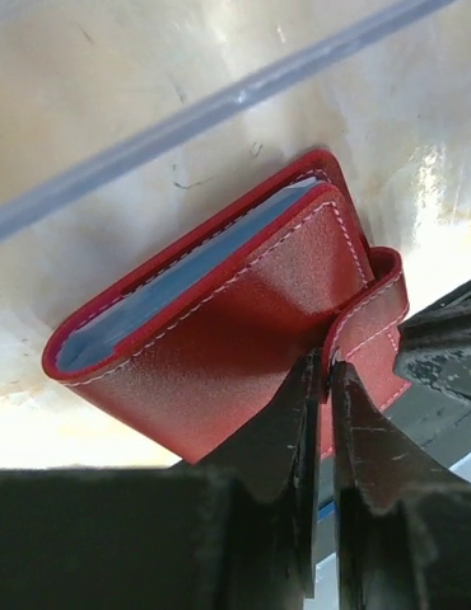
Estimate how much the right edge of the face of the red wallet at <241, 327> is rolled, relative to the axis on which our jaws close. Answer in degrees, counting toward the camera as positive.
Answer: -34
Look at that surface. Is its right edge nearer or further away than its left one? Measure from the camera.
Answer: further away
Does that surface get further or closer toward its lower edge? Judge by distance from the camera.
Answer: further
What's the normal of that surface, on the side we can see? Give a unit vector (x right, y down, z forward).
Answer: (0.45, 0.55, -0.70)
